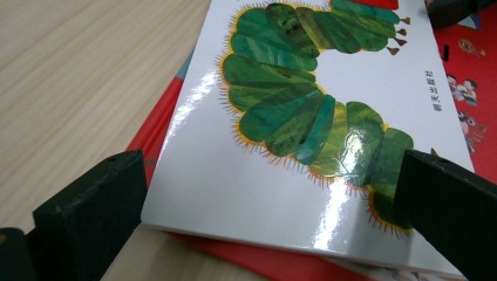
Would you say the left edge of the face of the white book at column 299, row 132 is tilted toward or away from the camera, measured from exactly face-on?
toward
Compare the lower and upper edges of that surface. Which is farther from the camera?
upper
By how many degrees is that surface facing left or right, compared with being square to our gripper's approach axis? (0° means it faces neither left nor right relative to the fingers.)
right by 6 deg
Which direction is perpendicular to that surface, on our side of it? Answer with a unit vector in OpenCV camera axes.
(0.08, -0.44, -0.90)
